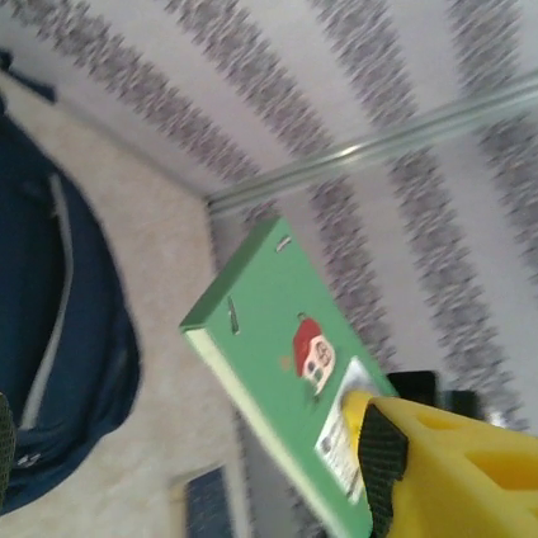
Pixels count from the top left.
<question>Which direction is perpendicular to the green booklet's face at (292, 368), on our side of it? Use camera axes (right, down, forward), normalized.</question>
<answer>(0.75, -0.19, -0.63)</answer>
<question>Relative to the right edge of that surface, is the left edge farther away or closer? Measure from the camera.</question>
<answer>Closer.</answer>
